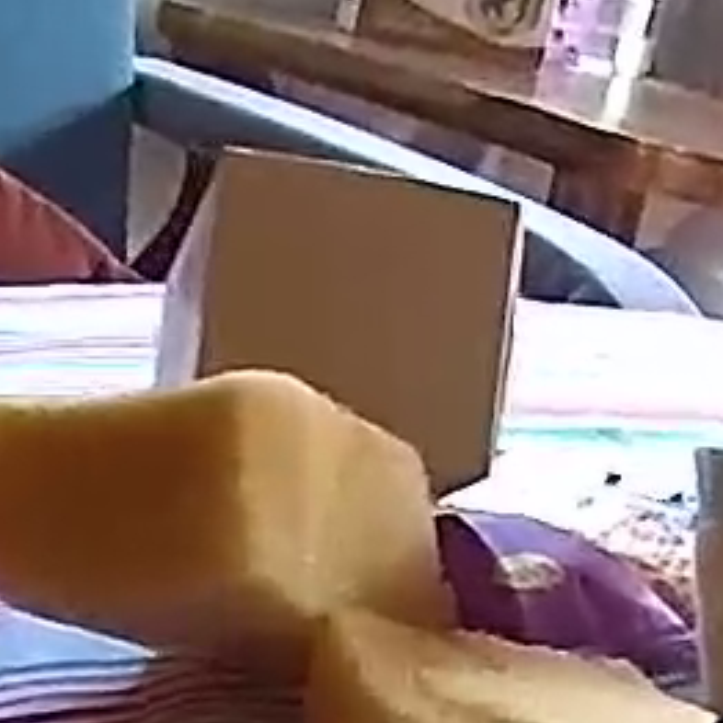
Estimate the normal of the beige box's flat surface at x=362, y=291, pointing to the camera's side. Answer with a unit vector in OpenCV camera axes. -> (0.19, -0.18, -0.97)
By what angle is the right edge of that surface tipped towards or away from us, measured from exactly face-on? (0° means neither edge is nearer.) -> 11° away from us
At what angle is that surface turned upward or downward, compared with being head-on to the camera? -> 13° upward
